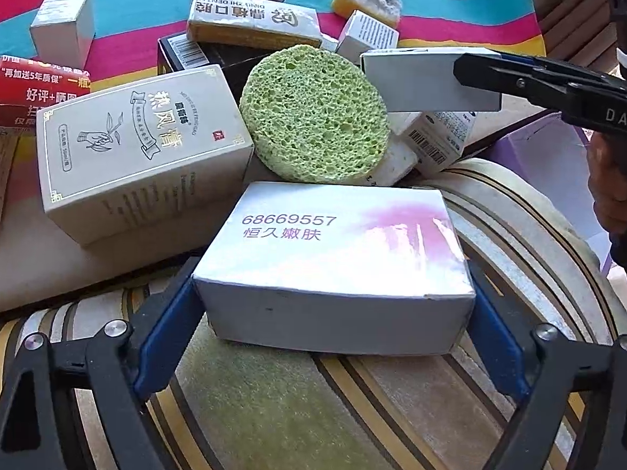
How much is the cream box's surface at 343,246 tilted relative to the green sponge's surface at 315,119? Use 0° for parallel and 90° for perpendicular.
45°

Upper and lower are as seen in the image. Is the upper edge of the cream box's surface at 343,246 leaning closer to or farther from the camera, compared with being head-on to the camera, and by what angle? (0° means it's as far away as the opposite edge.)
46° farther from the camera

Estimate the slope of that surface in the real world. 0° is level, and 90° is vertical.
39°

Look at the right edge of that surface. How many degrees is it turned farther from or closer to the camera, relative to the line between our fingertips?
1° closer to the camera

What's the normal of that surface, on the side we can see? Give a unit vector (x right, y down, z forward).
(-0.03, -0.74, -0.67)

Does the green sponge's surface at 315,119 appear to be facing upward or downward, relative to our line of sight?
Upward

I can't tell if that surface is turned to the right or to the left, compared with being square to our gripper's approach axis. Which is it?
To the right

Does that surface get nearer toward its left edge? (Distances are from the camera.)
Yes

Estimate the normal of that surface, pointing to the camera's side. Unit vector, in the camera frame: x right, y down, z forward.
(0.41, -0.17, -0.90)

